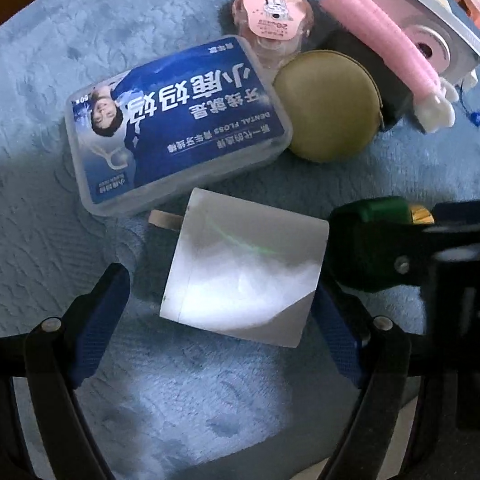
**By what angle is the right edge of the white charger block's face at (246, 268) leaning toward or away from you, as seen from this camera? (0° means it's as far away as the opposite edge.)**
5 deg away

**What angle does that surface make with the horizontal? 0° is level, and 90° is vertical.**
1 deg

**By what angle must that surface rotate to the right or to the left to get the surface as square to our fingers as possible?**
Turn it 3 deg right

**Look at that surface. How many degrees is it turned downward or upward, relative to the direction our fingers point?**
24 deg up

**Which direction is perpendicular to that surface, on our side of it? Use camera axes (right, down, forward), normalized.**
[0.05, 0.01, -1.00]

